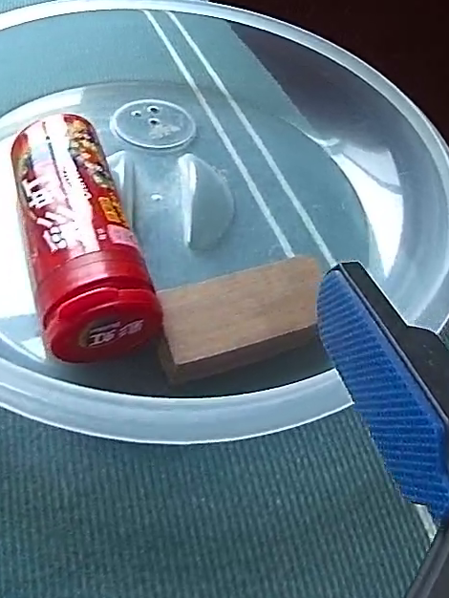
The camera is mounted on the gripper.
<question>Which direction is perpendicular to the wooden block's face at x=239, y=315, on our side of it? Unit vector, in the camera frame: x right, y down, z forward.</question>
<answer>(0.16, -0.59, -0.79)</answer>
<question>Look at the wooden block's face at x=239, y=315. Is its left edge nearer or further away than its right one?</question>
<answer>Nearer.</answer>
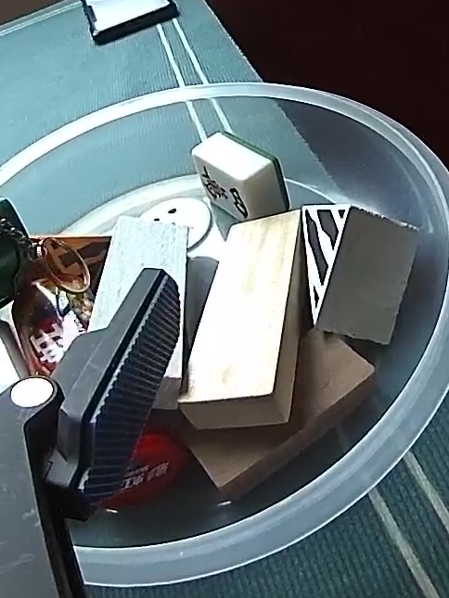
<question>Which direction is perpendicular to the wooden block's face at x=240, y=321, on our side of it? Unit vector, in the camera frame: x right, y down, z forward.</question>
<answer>(-0.38, -0.72, -0.58)</answer>
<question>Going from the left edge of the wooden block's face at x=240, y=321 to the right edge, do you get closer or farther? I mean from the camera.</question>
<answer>Closer.</answer>
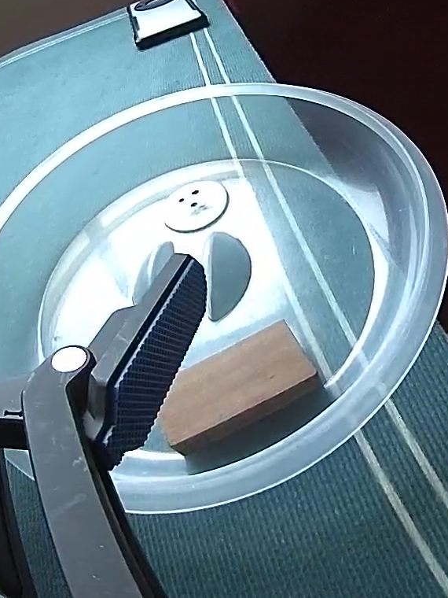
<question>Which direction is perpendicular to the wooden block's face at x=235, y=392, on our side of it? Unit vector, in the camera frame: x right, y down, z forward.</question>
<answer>(-0.32, -0.53, -0.79)</answer>
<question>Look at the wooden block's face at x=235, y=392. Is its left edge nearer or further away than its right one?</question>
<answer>Further away.</answer>
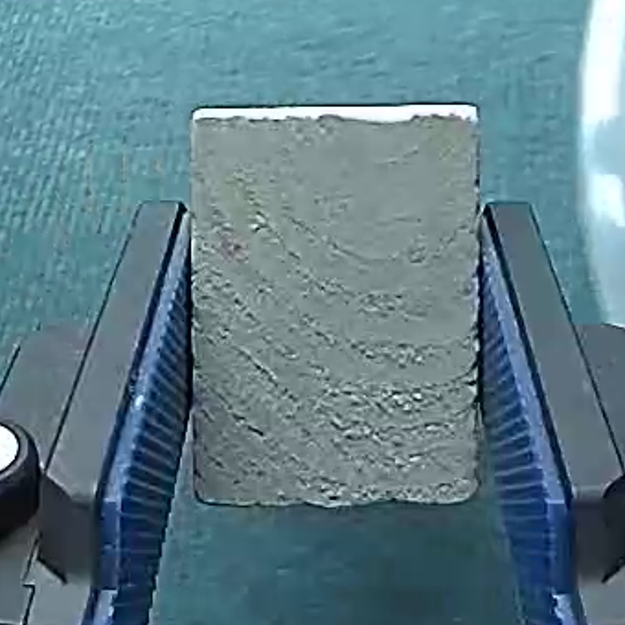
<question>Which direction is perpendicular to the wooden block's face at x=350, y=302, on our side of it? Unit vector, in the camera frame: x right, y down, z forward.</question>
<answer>(-0.08, 0.17, -0.98)</answer>
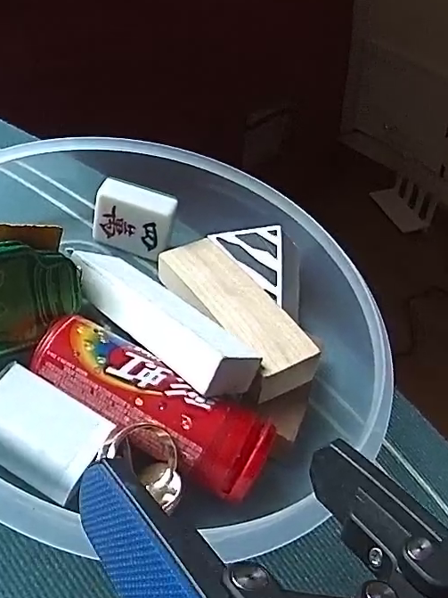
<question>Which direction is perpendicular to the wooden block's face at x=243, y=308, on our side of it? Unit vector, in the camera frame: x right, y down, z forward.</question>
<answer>(0.07, -0.79, -0.61)</answer>
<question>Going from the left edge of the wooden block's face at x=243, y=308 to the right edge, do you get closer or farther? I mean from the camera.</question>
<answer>Farther.</answer>
